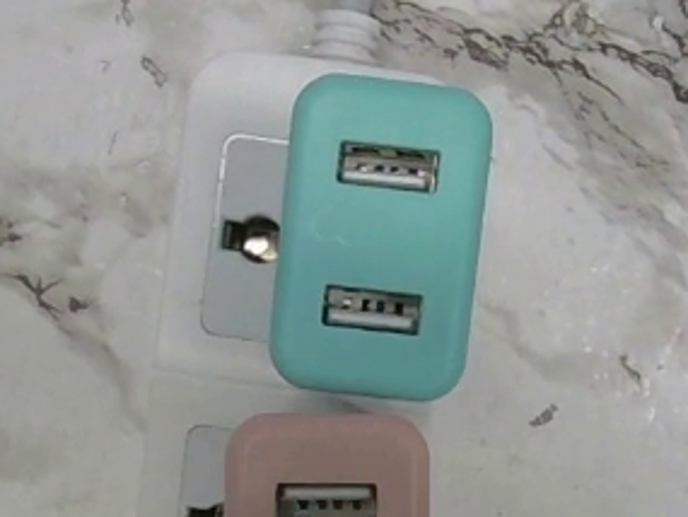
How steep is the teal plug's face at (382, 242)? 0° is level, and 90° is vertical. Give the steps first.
Normal (right, down, forward): (-0.03, -0.06, -1.00)
Up: (-0.02, -0.05, -1.00)
Result: 1°
